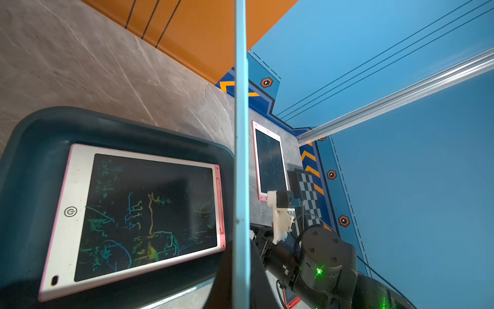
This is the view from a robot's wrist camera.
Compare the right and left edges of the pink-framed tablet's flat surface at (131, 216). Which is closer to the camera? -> The left edge.
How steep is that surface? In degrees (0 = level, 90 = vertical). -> 2°.
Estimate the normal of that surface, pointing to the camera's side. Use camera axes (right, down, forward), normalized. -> (0.71, -0.31, -0.64)
